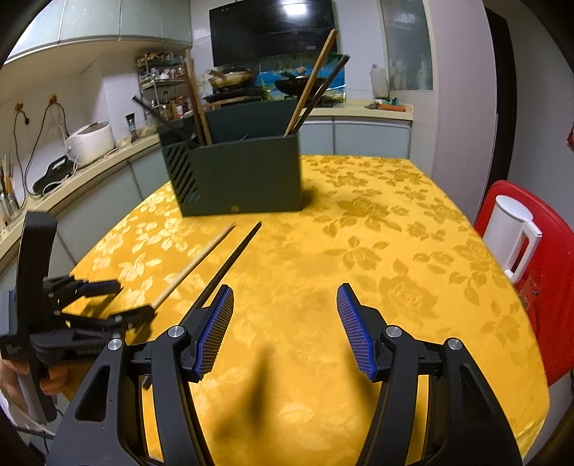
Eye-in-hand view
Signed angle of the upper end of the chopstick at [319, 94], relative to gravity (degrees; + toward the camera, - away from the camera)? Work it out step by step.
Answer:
Ends: upper [348, 55]; lower [292, 135]
Axis, lower to upper (right, down, forward): (0.49, -0.60, -0.63)
Up: (-0.09, -0.82, -0.57)
Result: 7
